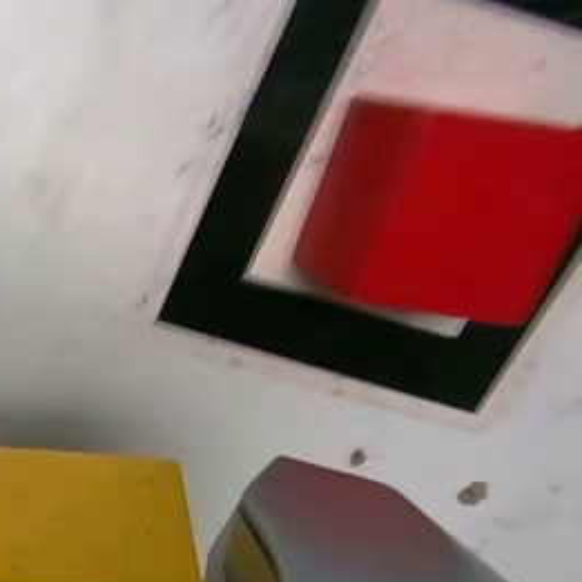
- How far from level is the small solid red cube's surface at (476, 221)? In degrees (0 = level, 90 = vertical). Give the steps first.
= Normal (right, down, forward): (0.26, 0.25, -0.93)
Up: (0.35, 0.26, -0.90)
Result: 6 degrees.
